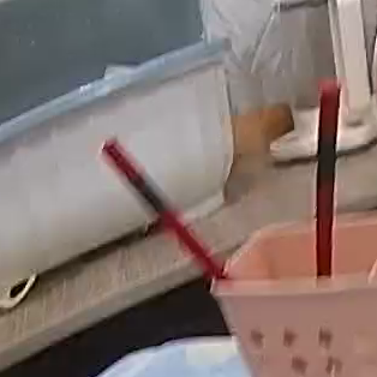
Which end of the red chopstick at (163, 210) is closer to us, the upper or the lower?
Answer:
the upper end
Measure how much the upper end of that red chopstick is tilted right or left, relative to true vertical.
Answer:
23 deg left
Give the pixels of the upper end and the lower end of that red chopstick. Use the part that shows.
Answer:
(106, 142) and (223, 278)
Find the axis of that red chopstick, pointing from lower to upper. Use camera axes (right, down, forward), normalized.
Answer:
(-0.66, -0.73, -0.14)
